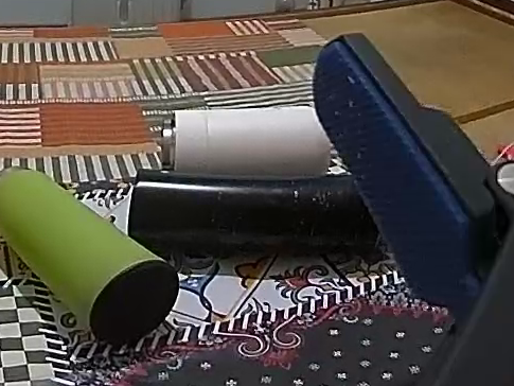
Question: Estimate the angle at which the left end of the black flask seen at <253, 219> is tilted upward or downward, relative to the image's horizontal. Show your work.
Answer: Ends: left <125, 219>; right <379, 209>
Result: Downward by 2°.

